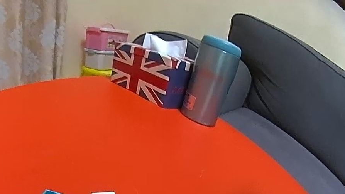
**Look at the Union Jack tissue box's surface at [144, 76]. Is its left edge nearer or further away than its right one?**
further away

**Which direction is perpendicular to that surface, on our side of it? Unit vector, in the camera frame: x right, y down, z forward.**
(-0.67, 0.01, -0.74)

